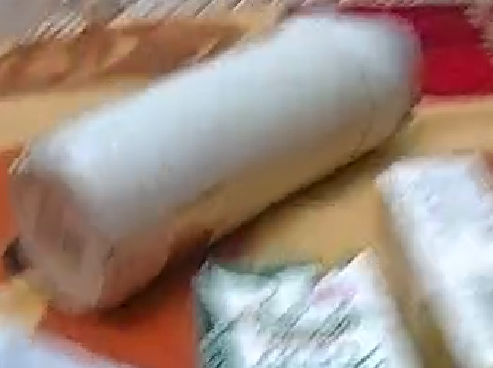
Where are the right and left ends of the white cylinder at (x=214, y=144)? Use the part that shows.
(x=418, y=47) and (x=22, y=262)

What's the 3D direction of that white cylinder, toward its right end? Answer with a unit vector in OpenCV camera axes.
[0.69, -0.40, 0.60]

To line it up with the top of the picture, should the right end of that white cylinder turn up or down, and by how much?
turn it 29° down

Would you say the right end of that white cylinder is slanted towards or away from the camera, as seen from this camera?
away from the camera

